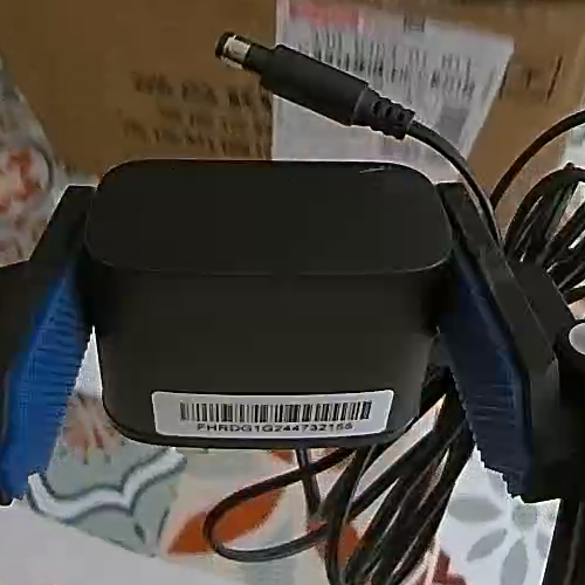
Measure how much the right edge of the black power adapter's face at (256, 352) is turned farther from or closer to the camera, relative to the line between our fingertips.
Farther from the camera by 1 degree.

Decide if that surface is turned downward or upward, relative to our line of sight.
Downward.

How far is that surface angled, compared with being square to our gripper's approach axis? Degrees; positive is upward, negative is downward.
-6

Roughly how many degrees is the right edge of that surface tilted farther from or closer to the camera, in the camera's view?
Farther from the camera by 1 degree.

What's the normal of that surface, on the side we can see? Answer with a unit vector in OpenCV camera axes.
x=0.05, y=0.67, z=-0.74

